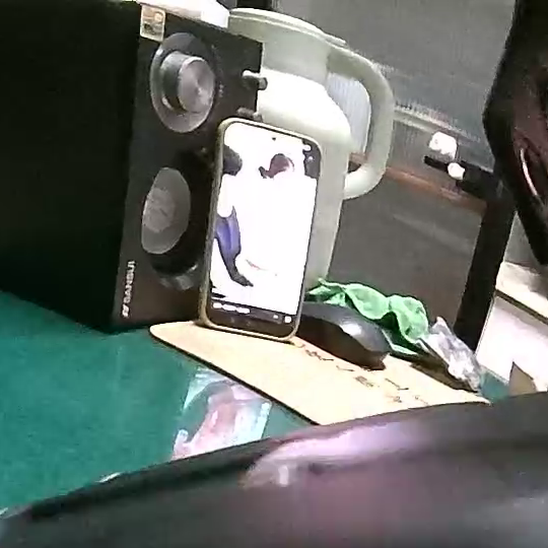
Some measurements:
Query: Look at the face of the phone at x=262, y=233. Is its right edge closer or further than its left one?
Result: further
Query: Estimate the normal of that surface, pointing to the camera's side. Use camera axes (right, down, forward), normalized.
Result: [0.38, 0.18, -0.91]
